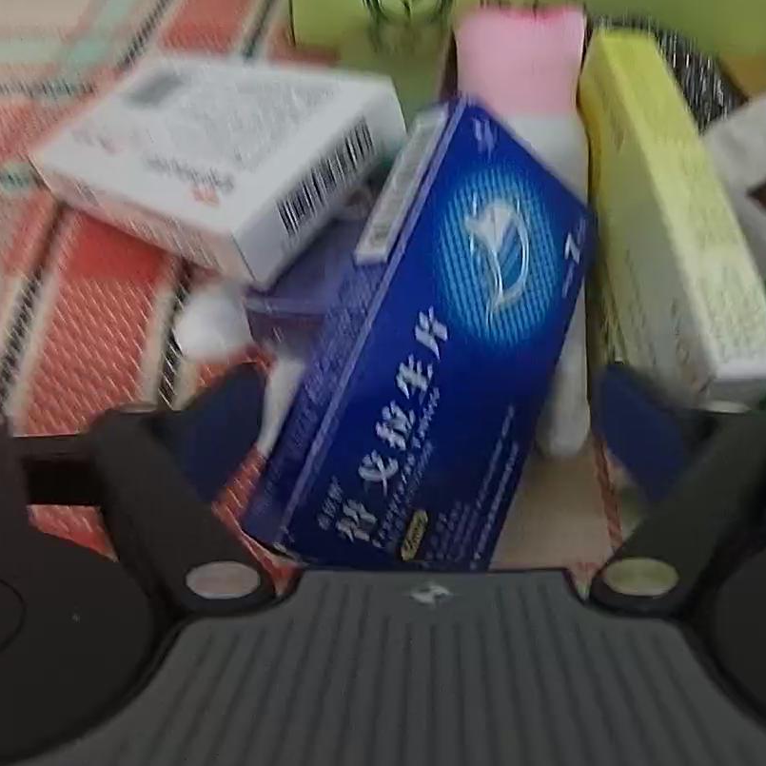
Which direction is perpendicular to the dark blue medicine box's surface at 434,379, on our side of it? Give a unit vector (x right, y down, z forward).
[0.58, 0.05, -0.81]
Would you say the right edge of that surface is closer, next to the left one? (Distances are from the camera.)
No.
